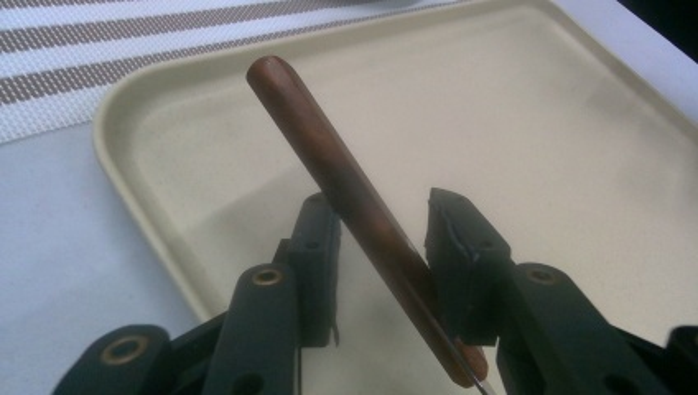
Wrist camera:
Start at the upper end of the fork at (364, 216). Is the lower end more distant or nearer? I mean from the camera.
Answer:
more distant
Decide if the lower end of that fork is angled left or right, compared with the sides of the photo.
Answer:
right
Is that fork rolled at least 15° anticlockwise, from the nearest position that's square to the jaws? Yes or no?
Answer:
yes
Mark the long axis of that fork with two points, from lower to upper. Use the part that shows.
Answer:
(473, 387) and (262, 56)
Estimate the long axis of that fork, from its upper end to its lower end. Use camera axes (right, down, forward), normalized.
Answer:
(0.53, 0.83, 0.16)
